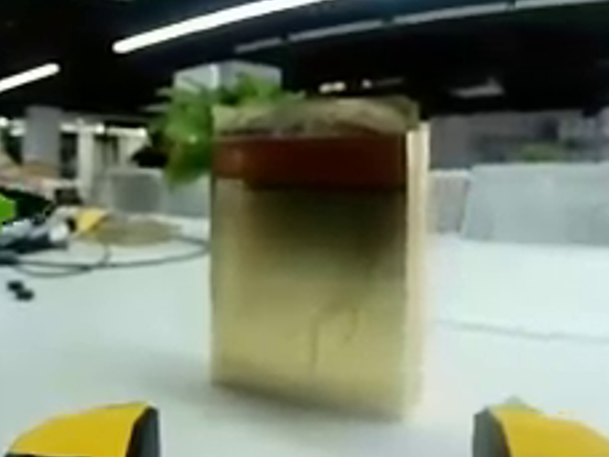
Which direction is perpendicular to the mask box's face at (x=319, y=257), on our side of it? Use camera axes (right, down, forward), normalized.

[-0.46, 0.11, -0.88]

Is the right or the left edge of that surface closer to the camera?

right

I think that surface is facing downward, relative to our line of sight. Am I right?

yes

